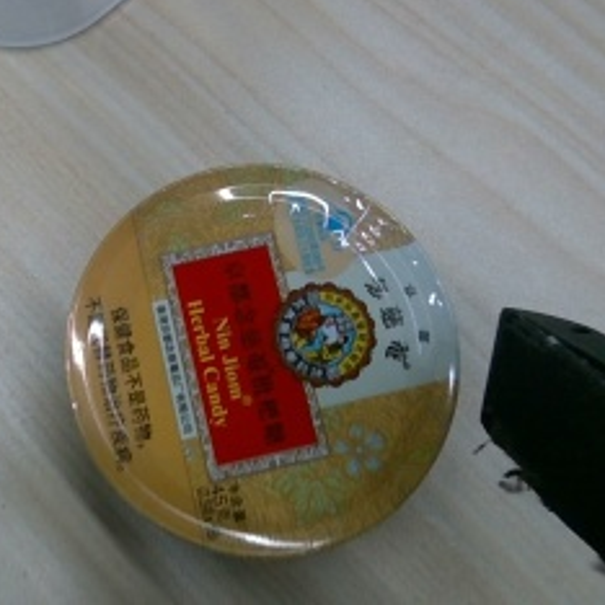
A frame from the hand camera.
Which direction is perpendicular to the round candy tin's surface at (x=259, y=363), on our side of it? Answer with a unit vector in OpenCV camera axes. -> (0.17, -0.16, -0.97)
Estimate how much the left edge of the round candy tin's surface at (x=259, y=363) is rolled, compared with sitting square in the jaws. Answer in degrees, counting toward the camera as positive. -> -2
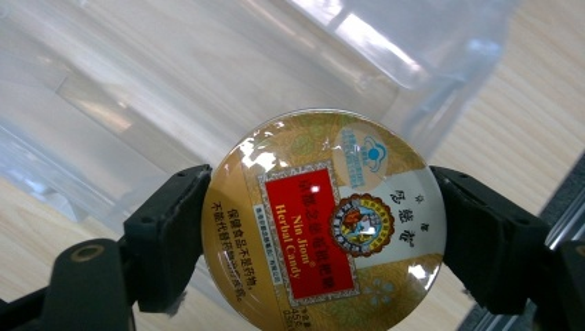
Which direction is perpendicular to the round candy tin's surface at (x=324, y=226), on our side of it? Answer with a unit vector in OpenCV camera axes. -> (0.00, 0.04, -1.00)
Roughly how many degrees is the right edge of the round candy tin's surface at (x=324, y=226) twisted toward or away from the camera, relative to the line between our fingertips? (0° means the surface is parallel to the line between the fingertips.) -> 0°
